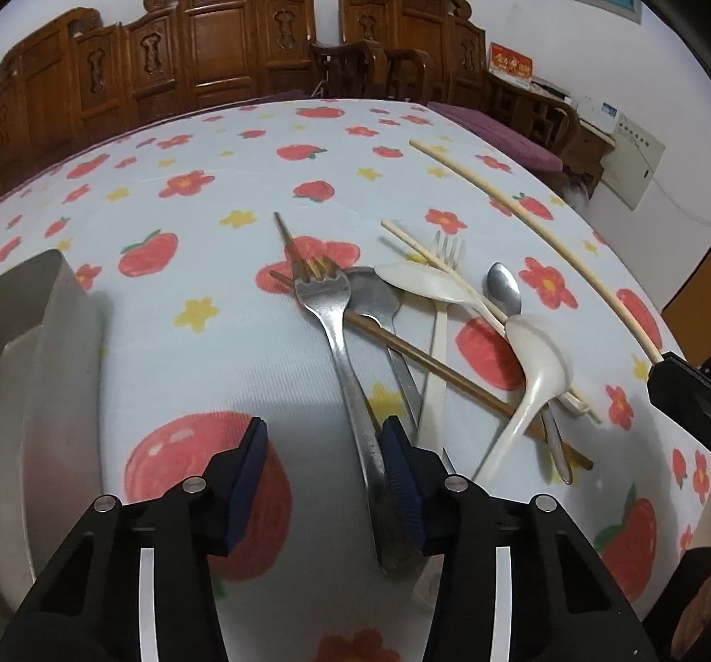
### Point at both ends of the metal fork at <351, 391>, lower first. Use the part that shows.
<401, 573> and <297, 208>

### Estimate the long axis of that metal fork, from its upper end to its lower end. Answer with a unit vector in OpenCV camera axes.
[0.27, 0.84, -0.46]

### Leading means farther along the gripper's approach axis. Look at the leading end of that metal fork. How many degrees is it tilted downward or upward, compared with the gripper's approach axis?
47 degrees up

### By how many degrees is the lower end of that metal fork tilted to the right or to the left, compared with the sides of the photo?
16 degrees right

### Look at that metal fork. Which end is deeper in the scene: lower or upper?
upper

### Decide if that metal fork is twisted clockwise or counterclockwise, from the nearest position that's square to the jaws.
CCW

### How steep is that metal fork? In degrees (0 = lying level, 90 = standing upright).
5 degrees

